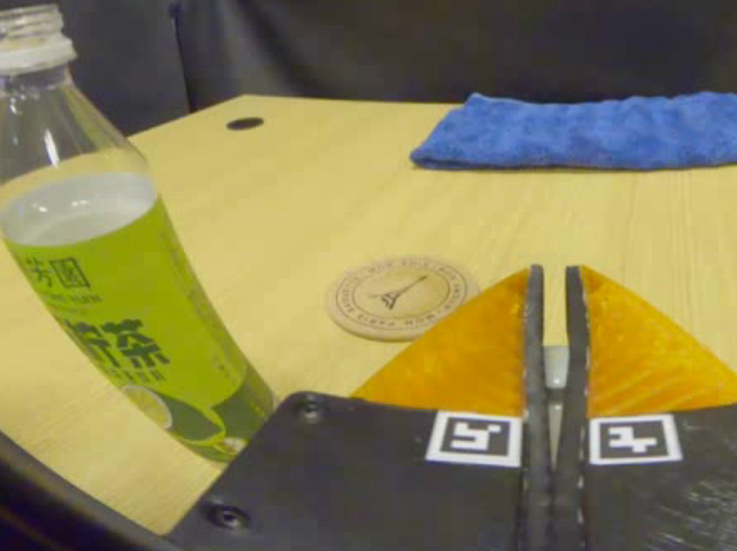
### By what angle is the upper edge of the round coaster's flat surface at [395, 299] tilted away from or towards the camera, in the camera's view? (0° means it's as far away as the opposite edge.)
Away from the camera by 52 degrees.

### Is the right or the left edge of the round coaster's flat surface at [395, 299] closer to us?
The right edge.

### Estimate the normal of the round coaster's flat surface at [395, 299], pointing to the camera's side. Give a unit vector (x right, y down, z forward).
(-0.21, -0.80, -0.56)

